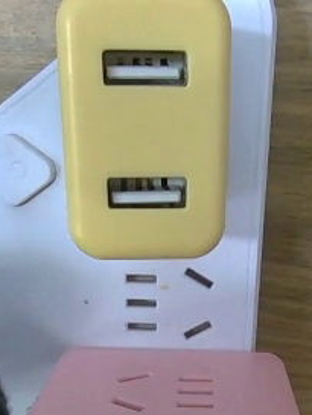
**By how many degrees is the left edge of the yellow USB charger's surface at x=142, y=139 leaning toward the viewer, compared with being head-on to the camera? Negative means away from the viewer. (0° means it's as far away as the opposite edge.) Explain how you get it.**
Normal (right, down, forward): [-0.02, 0.17, -0.99]
Result: -3

